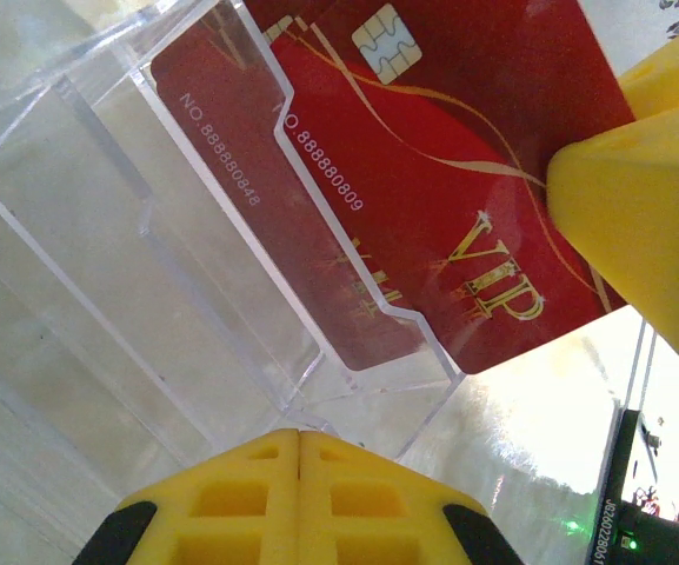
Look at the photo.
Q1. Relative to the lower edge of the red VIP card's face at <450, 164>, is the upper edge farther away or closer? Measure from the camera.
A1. closer

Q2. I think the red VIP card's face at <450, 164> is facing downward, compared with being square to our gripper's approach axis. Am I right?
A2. yes

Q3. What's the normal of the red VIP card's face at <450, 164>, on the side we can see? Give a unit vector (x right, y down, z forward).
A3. [-0.19, 0.56, -0.81]

